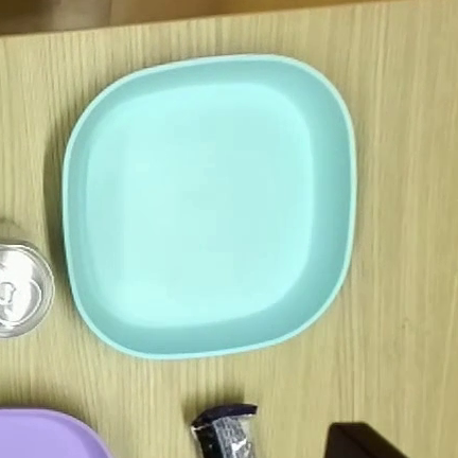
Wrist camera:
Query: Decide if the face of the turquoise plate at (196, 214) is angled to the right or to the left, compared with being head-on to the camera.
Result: To the right.
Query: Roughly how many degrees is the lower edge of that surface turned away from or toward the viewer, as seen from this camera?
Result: 7 degrees away from the viewer.
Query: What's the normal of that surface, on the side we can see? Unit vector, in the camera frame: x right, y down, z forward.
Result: [0.32, 0.14, -0.94]
